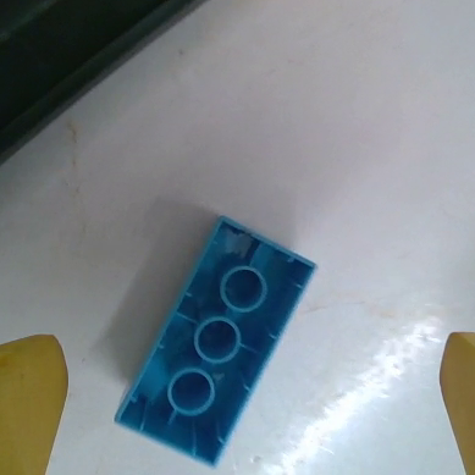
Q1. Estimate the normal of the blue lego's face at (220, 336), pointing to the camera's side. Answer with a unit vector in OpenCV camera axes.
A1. x=0.08, y=0.03, z=-1.00

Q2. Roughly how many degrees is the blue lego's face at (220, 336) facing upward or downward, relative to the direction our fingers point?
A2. Upward by 30°.

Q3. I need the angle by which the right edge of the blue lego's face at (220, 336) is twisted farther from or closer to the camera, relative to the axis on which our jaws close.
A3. Farther from the camera by 7°.

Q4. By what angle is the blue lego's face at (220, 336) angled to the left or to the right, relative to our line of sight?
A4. To the right by 3°.

